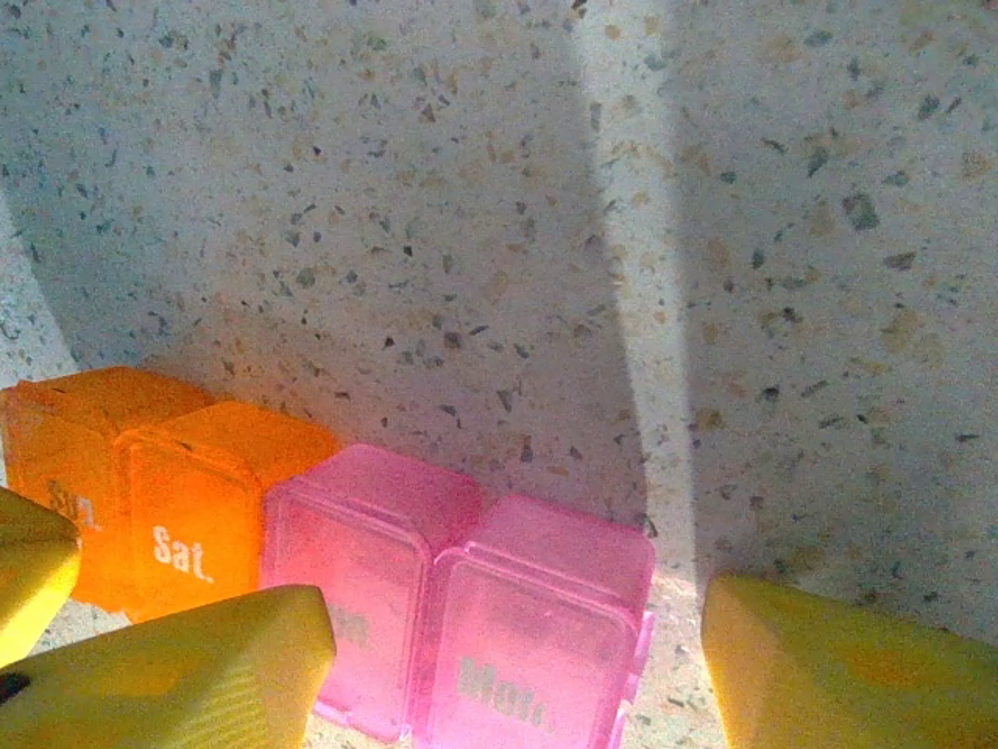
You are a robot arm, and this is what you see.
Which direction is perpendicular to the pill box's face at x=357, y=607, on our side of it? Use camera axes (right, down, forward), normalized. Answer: x=-0.35, y=0.22, z=-0.91
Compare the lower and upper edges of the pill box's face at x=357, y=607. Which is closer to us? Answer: Upper.
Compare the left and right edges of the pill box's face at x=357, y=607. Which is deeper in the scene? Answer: Left.
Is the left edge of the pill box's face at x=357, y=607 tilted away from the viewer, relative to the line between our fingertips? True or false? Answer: True.
